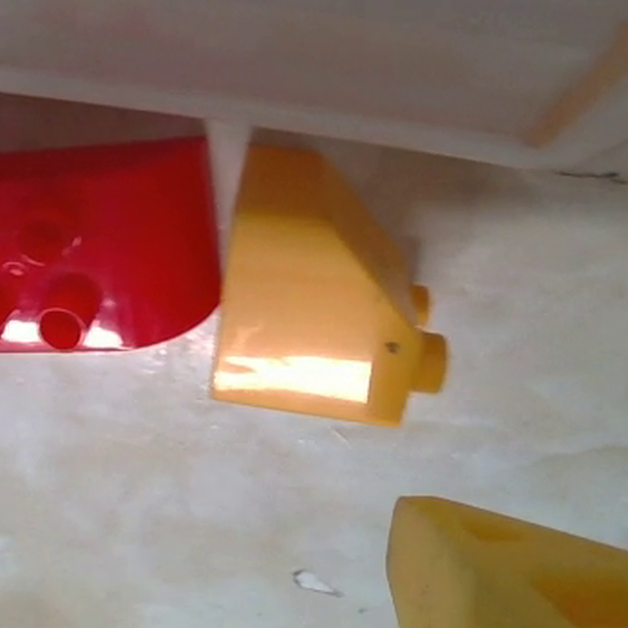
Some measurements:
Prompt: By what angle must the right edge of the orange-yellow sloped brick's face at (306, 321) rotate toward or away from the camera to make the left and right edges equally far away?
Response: turn it toward the camera by 1 deg

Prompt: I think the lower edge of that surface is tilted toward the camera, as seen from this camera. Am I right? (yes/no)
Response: no

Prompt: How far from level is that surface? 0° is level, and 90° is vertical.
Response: 0 deg

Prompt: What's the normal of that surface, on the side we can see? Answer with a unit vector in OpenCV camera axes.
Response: [0.02, 0.49, -0.87]

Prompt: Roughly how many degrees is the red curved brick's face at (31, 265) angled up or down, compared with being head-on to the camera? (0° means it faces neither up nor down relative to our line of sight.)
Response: down by 22 deg

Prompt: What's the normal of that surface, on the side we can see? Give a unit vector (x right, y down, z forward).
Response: [0.06, 0.41, -0.91]

